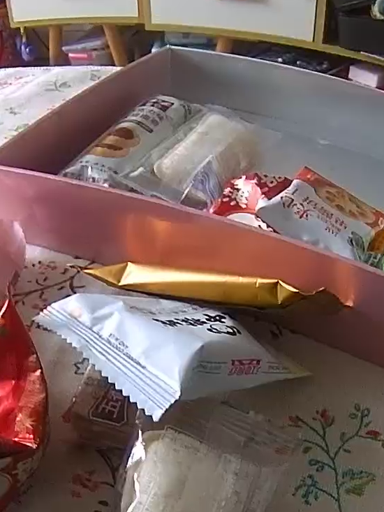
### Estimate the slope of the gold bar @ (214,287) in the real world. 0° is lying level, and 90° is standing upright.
16 deg.

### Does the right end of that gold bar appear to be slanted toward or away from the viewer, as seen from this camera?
Toward.

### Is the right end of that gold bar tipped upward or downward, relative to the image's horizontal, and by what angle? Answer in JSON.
{"direction": "down", "degrees": 7}

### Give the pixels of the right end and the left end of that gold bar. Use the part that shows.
(343,306) and (83,273)

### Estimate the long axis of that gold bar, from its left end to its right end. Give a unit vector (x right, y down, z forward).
(0.86, 0.07, -0.51)

